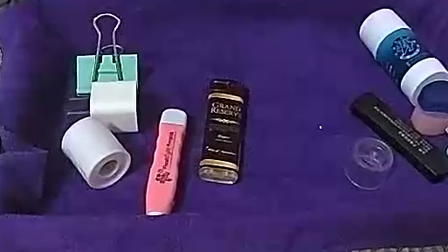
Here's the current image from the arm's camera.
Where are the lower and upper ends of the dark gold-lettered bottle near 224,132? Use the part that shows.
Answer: 218,184 and 229,80
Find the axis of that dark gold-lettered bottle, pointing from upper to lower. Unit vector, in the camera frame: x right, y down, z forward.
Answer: (-0.08, 0.74, -0.67)
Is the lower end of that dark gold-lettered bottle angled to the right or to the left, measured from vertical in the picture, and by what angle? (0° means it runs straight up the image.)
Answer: left by 6 degrees
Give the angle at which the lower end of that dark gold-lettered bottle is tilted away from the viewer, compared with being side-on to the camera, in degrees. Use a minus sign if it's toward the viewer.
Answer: -42
